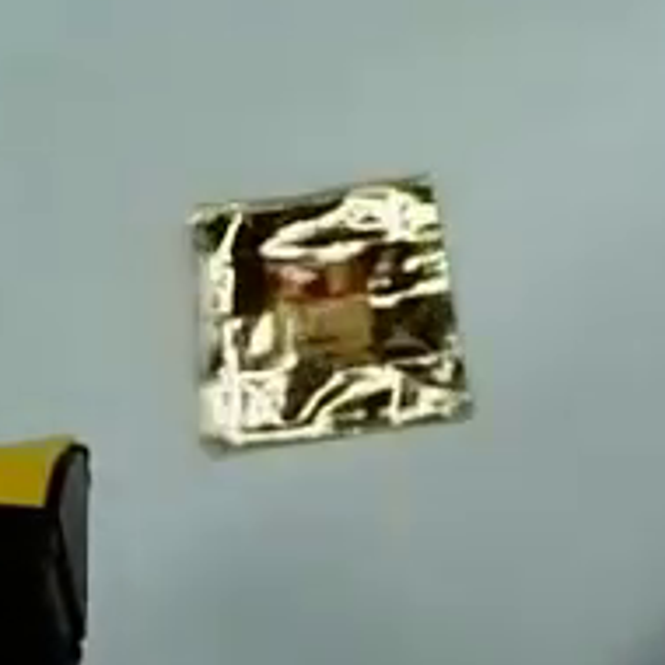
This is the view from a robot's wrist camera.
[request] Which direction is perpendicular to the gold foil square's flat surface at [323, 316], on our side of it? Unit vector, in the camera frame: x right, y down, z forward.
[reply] [-0.13, -0.26, -0.96]
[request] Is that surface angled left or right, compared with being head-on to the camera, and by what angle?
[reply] 8 deg left
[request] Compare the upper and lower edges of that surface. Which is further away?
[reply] Upper
